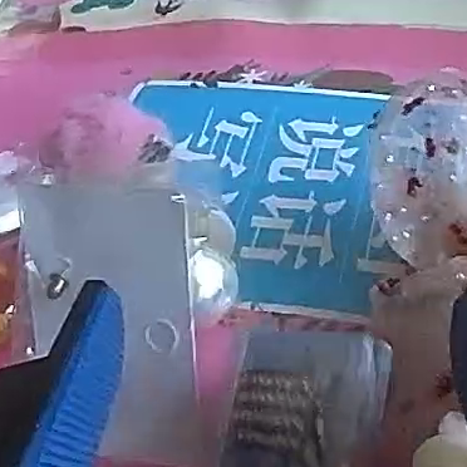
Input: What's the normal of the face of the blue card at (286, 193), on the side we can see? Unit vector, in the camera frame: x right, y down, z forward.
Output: [-0.20, -0.61, -0.77]
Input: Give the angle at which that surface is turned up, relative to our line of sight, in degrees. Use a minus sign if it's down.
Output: 41
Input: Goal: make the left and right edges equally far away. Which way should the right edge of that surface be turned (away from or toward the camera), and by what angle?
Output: turn it away from the camera by 11°
